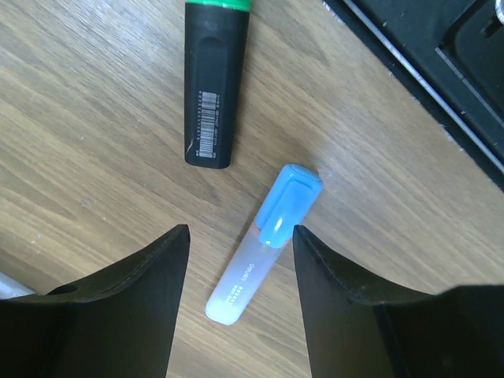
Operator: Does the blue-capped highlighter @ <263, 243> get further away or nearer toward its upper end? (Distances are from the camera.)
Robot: nearer
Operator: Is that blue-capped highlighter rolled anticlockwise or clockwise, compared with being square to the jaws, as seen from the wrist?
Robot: clockwise
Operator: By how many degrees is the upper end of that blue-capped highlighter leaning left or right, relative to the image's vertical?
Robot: 31 degrees right
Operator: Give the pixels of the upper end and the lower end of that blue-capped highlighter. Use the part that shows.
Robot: <307, 169> and <215, 322>
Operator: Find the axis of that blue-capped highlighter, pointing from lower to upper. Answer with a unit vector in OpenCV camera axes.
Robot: [0.41, -0.80, -0.44]
